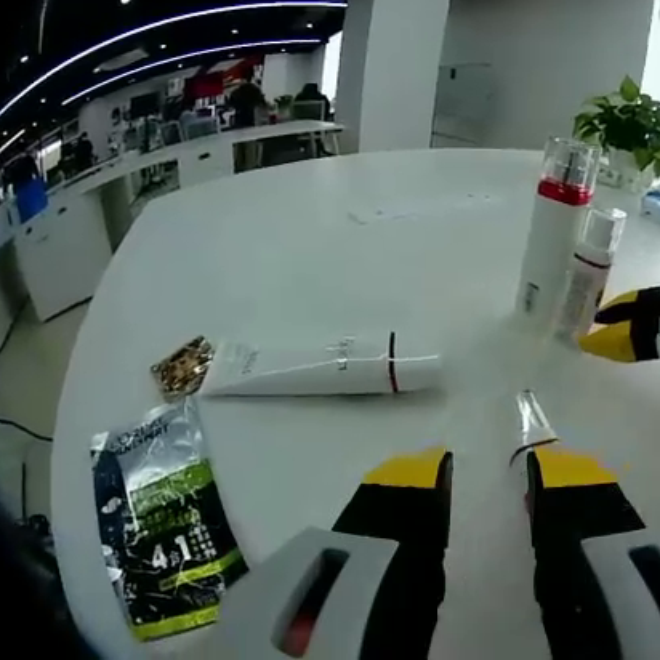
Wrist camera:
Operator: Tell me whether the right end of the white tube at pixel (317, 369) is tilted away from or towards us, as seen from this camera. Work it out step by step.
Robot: Ends: right (440, 361); left (197, 371)
Axis, left to right (right, down, forward): (0.93, -0.08, -0.36)
Result: towards
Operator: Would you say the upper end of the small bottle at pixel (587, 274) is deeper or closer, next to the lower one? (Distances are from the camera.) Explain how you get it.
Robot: Ends: upper (605, 205); lower (567, 343)
Axis, lower to upper (right, down, forward): (-0.13, -0.81, -0.57)
Result: closer
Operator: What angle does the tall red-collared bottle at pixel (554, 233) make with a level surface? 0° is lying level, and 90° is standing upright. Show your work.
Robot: Ends: lower (528, 324); upper (577, 142)
Axis, upper to lower (right, down, forward): (0.06, 0.81, 0.58)
Up: (-0.14, -0.78, -0.61)
Result: 85°
